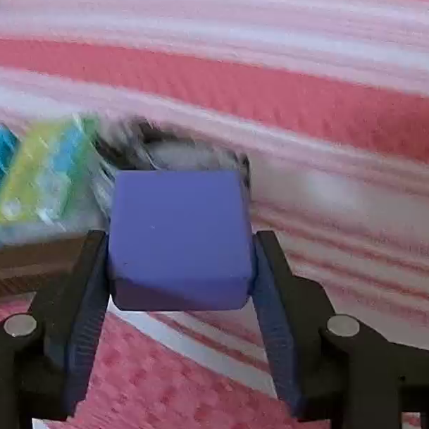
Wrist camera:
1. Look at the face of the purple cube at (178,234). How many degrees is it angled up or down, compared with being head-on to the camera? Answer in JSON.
{"direction": "up", "degrees": 29}
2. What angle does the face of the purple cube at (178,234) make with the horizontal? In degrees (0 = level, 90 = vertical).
11 degrees
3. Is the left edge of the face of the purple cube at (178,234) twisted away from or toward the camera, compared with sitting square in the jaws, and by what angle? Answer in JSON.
{"direction": "away", "degrees": 5}
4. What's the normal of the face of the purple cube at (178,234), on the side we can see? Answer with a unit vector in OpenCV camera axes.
x=-0.01, y=-0.53, z=-0.85
